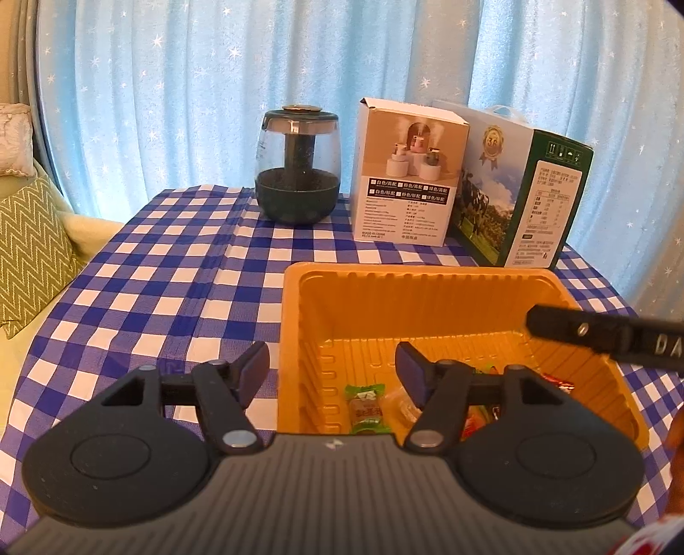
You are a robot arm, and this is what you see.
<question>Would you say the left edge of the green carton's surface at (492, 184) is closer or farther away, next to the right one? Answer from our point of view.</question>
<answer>farther away</answer>
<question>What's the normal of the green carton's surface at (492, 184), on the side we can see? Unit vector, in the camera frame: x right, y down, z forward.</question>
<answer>[-0.98, 0.05, -0.20]</answer>
